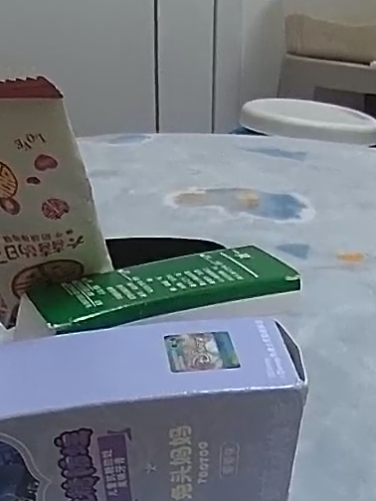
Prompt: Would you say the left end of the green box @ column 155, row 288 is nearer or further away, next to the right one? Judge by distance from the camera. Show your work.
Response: Ends: left column 15, row 323; right column 298, row 264
Axis, right to left (right, down, forward): x=-0.89, y=0.15, z=-0.43
Result: Nearer.

